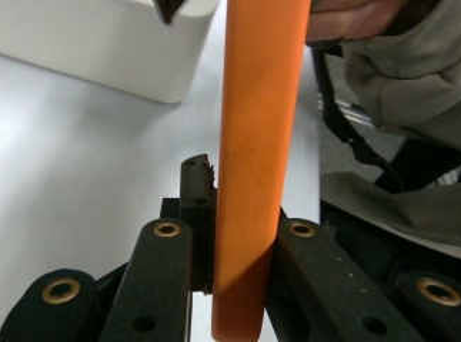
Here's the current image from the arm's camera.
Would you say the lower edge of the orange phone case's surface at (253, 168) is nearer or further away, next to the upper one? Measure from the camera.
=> Further away
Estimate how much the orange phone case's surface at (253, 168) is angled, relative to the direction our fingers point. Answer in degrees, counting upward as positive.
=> -4
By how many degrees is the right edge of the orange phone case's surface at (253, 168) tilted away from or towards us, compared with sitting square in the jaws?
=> 5 deg towards
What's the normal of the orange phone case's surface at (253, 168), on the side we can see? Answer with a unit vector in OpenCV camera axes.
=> [0.04, 0.36, -0.93]
